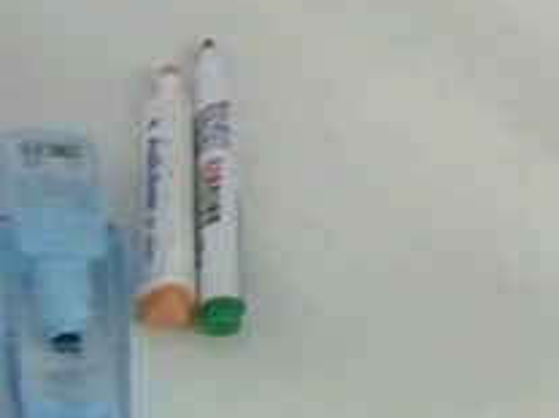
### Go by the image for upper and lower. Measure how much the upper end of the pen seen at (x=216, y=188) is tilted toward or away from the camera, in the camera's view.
Away by 49°.

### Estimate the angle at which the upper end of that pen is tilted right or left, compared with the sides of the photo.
Left by 2°.

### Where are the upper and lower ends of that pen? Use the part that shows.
(x=211, y=41) and (x=222, y=334)

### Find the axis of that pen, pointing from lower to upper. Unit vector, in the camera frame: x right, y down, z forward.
[-0.05, -0.68, 0.73]

